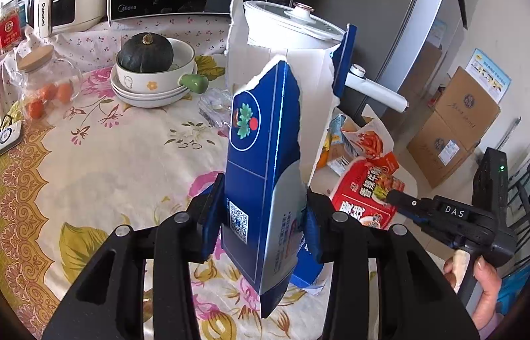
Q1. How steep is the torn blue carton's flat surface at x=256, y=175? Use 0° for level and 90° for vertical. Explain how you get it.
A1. Normal (right, down, forward): [-0.70, 0.17, -0.70]
Up: [0.25, -0.56, -0.79]
Result: 74°.

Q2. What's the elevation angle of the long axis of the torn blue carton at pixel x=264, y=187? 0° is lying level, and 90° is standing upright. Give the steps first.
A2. Ends: upper x=267, y=55; lower x=259, y=317
Axis, lower to upper (right, down, forward): [0.03, -0.95, -0.31]
Up: [0.25, -0.56, -0.79]
Result: 51°.

